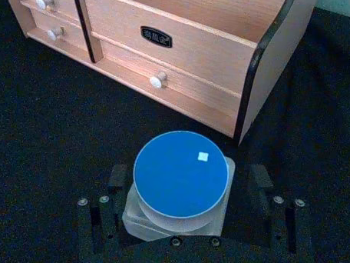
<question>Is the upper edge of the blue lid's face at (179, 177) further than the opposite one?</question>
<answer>yes</answer>
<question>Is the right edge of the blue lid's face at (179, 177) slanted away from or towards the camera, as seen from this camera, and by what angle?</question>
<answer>3 deg towards the camera</answer>
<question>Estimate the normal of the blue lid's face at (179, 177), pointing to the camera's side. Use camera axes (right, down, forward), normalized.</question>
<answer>(-0.07, -0.52, -0.85)</answer>
